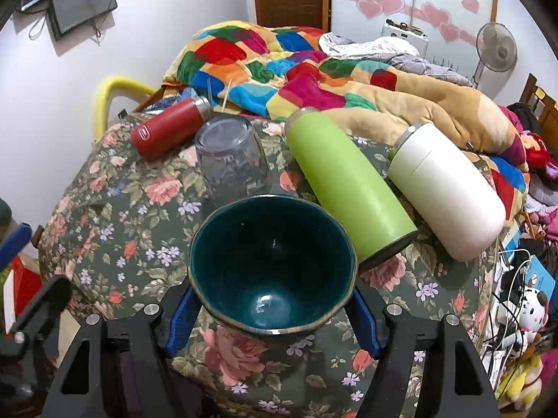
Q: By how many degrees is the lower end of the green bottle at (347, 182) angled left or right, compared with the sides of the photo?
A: right by 34 deg
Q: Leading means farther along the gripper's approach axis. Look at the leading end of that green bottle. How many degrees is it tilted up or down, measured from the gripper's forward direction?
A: up by 41 deg
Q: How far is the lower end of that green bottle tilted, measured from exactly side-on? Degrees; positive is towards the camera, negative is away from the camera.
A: 35
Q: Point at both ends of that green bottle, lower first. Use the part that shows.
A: (392, 256) and (294, 113)
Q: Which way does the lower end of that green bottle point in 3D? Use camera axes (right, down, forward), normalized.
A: [0.33, 0.78, -0.53]
